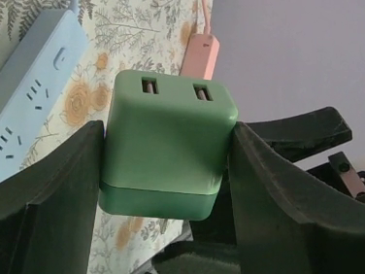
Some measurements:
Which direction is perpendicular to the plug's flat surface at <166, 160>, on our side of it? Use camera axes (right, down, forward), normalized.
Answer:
x=0.14, y=0.51, z=-0.85
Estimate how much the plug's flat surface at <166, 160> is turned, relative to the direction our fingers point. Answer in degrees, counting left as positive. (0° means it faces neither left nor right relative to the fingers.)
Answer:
-8
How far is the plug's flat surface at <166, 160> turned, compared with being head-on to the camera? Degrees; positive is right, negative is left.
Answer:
7
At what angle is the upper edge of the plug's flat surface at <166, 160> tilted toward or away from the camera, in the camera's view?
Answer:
toward by 34 deg
